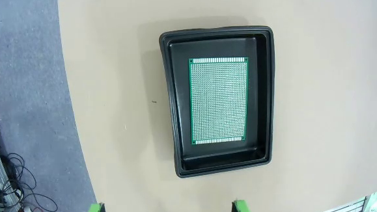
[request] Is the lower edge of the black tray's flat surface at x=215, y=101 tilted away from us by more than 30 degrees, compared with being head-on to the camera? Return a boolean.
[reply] False
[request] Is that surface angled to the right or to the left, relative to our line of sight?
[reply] Right
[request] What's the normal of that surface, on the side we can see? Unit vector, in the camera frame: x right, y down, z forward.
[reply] [0.13, 0.29, -0.95]
